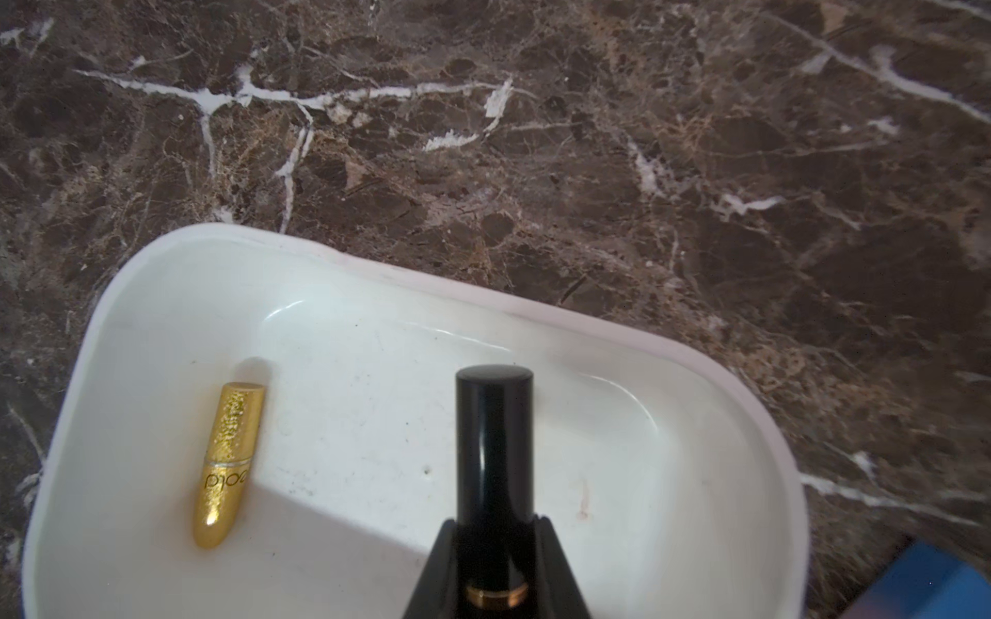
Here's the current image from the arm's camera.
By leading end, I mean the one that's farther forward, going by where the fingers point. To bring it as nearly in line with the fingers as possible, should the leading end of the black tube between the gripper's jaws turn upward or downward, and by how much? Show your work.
Ends: upper (499,365); lower (495,595)
Axis, lower to upper (right, down, forward): x=0.02, y=-1.00, z=0.09
Fingers: x=0.00, y=-0.44, z=0.90
Result: turn it 58° down
